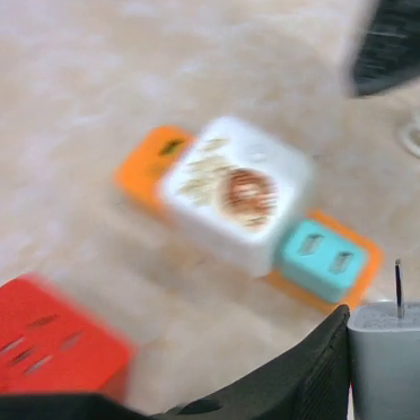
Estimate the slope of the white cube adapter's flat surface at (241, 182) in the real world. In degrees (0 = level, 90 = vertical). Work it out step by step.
Normal (right, down, forward): (-0.11, -0.39, -0.91)
Up: (-0.10, -0.38, -0.92)
Result: 1 degree
